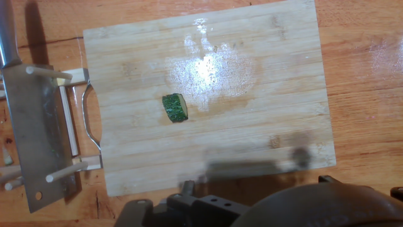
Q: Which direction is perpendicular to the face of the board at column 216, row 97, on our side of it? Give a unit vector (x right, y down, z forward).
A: (-0.03, 0.04, -1.00)
